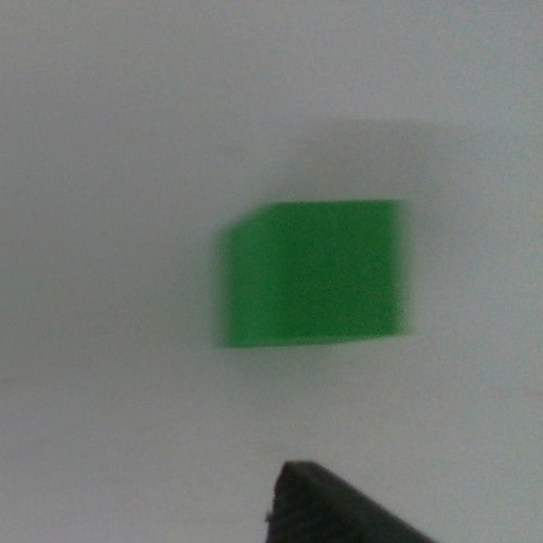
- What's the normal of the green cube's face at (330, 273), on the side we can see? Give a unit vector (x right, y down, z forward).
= x=0.35, y=-0.10, z=-0.93
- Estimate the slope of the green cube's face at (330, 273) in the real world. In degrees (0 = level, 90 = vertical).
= 6°
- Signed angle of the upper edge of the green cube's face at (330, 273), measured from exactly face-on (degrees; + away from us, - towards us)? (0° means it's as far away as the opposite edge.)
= 6
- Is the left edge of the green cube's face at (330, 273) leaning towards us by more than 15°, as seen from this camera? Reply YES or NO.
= YES
